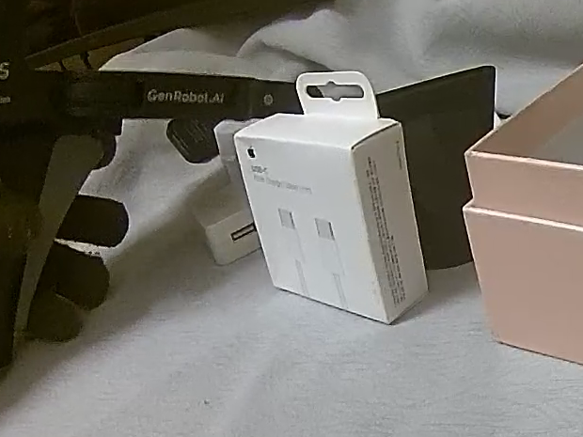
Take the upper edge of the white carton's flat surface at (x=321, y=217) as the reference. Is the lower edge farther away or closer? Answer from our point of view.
farther away
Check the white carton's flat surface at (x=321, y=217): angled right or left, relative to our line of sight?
left
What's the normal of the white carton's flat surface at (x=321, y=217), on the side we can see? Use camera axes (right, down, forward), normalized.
[-0.75, 0.43, -0.50]
